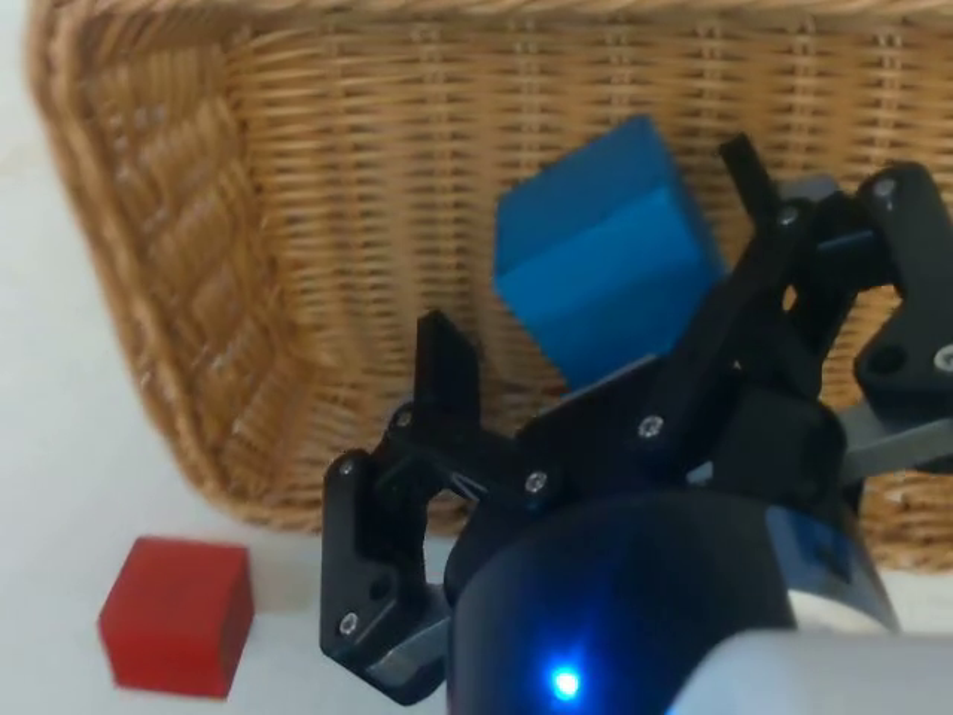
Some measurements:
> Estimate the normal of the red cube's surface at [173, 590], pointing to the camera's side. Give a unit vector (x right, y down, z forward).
x=0.14, y=-0.76, z=-0.63
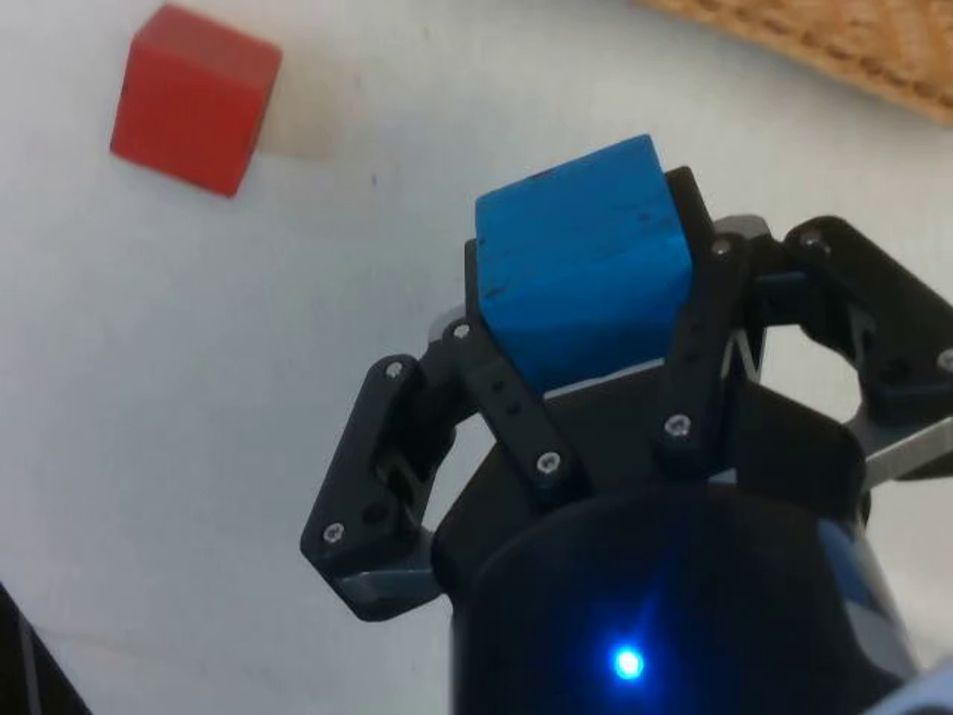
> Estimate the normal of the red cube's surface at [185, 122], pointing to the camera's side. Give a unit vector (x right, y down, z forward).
x=0.02, y=0.58, z=-0.81
